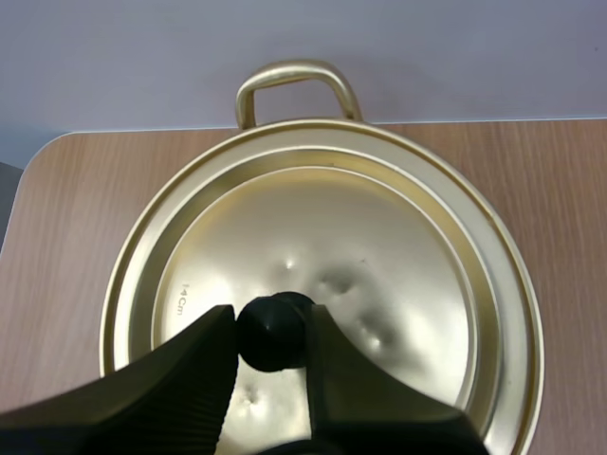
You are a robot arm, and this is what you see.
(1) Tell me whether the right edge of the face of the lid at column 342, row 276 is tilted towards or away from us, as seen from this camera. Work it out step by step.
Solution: Normal (right, down, forward): [-0.29, -0.14, -0.95]
Result: Towards
